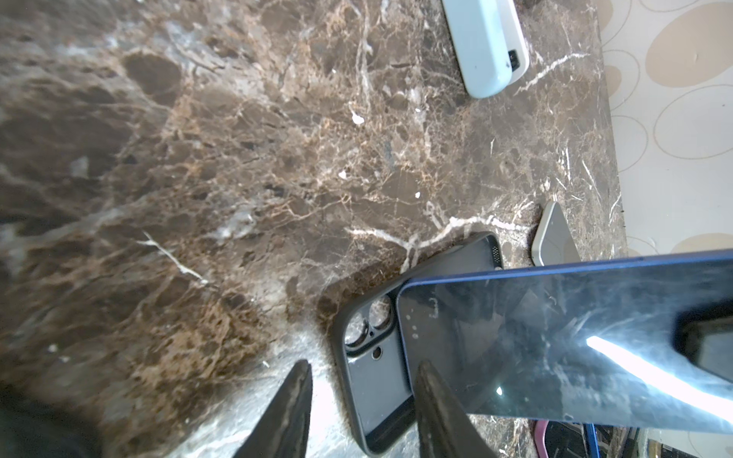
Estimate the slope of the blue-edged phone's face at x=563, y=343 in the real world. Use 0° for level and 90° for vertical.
53°
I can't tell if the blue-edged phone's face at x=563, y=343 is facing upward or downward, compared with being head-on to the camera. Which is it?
downward
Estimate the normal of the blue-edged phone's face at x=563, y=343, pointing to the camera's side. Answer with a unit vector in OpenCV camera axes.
(-0.29, 0.18, -0.94)
